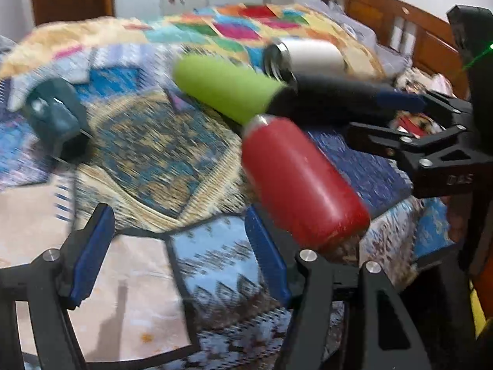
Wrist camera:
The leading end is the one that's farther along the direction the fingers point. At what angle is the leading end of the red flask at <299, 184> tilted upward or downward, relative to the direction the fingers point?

21 degrees up

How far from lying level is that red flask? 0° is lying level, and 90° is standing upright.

1 degree

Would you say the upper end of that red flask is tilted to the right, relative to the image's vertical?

No

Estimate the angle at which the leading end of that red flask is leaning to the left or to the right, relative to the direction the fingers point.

12 degrees left

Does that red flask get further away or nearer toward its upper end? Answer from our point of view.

Further away

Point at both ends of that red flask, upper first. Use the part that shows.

<250, 121> and <343, 250>

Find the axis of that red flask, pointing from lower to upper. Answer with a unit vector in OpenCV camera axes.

[-0.39, -0.70, 0.60]

